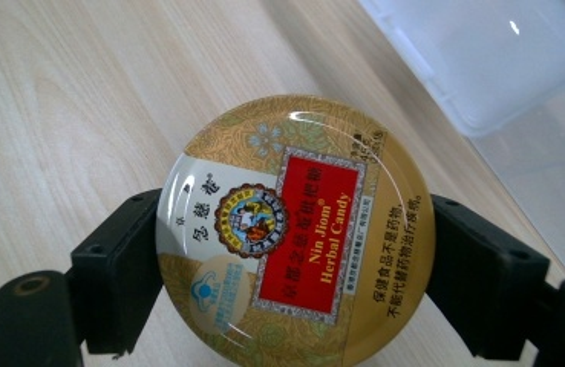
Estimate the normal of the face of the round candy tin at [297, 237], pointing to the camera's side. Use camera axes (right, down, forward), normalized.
[0.07, -0.03, -1.00]

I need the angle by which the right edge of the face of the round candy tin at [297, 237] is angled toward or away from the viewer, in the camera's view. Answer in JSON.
{"direction": "away", "degrees": 7}

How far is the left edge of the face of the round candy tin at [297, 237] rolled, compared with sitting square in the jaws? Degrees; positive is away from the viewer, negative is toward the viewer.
1

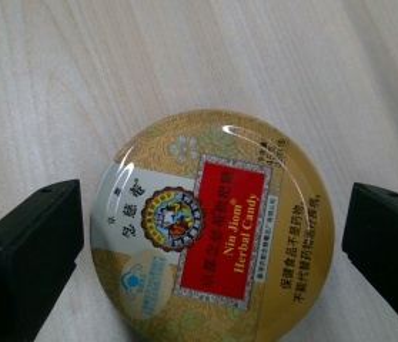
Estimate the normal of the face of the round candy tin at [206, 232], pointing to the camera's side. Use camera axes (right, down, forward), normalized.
[0.07, -0.13, -0.99]

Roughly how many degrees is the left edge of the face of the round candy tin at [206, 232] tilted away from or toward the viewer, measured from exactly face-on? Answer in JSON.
{"direction": "toward", "degrees": 5}

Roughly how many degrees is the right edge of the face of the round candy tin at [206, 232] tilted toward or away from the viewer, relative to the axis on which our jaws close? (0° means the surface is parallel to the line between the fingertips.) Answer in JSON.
{"direction": "none", "degrees": 0}

